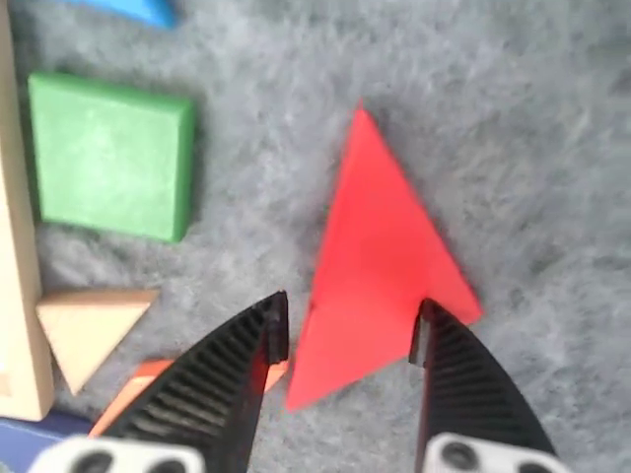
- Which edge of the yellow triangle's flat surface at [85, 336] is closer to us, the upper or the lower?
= Upper
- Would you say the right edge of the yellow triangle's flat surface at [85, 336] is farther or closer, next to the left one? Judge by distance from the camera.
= Closer
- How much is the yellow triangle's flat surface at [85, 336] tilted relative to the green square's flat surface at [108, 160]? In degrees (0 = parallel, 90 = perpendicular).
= 8°
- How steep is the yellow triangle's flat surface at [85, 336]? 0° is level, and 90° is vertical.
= 5°
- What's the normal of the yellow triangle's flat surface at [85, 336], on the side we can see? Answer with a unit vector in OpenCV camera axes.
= x=-0.08, y=0.42, z=-0.90
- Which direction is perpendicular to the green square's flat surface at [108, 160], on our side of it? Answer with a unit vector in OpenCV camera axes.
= x=-0.01, y=0.53, z=-0.85
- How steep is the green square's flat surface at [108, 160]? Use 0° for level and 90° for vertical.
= 4°
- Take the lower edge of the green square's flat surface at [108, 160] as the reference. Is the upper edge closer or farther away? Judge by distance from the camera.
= Closer
